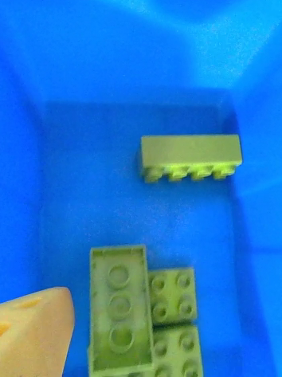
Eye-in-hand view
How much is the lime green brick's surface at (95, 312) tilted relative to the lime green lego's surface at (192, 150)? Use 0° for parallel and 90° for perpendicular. 13°.
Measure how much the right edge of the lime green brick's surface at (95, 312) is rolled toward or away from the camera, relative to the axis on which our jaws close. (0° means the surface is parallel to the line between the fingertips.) Away from the camera by 11°.
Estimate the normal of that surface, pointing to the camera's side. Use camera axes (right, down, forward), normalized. (0.09, -0.44, -0.89)
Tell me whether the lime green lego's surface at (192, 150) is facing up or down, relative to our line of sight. Up.
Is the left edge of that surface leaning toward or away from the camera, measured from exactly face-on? Toward the camera.
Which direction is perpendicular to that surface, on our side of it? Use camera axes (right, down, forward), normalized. (0.08, -0.24, -0.97)
